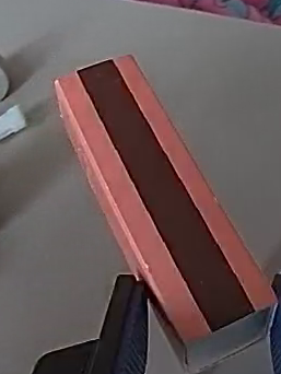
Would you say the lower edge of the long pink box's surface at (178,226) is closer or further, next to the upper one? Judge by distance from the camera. closer
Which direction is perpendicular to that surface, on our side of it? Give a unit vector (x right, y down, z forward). (-0.02, -0.59, -0.81)
